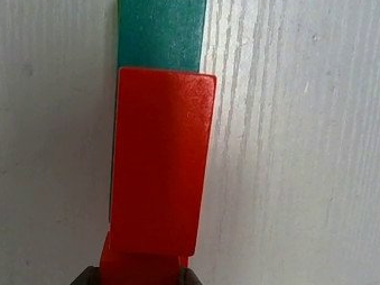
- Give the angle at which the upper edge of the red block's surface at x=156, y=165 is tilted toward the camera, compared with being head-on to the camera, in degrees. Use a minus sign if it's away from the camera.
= 14
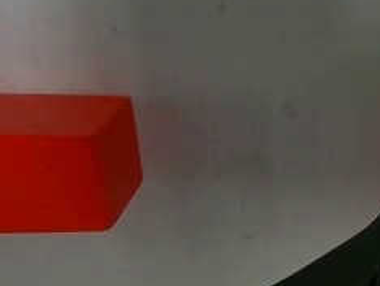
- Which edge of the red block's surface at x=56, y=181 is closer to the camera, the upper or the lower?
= upper
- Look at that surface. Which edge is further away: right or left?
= left
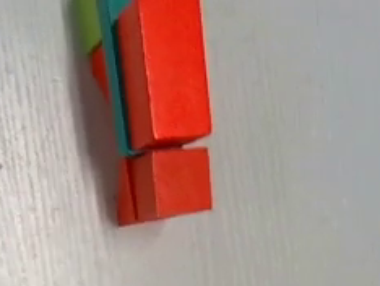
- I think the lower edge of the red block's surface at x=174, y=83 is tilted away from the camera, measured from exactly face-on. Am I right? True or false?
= false
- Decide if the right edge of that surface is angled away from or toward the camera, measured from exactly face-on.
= away
